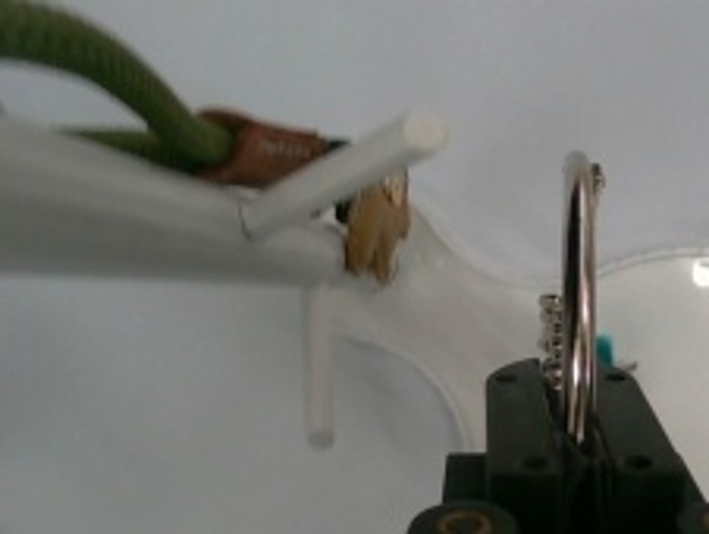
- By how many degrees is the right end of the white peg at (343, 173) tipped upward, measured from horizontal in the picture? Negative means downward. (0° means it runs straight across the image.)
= 27
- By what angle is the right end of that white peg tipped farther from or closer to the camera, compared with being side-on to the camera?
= 49° closer to the camera
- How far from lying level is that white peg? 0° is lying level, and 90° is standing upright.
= 33°
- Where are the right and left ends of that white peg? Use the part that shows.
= (443, 123) and (241, 225)
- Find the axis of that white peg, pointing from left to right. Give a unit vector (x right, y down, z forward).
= [0.61, -0.22, -0.76]
